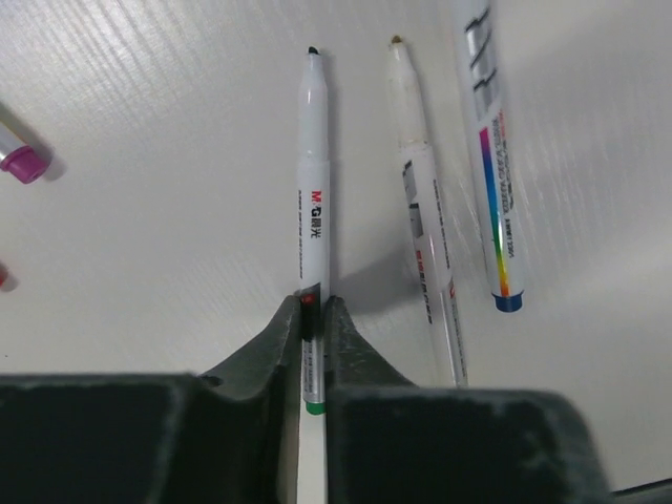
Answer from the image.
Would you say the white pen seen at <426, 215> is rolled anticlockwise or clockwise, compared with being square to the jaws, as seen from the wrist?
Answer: anticlockwise
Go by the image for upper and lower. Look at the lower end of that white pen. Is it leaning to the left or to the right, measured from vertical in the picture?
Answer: right
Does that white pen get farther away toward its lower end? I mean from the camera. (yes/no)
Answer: yes
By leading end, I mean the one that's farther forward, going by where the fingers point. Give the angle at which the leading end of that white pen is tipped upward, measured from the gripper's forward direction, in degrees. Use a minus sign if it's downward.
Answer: 63
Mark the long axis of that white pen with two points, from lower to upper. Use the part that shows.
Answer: <453, 386> and <396, 35>
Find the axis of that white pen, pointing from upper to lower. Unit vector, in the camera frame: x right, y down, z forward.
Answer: x=0.23, y=0.90, z=0.37
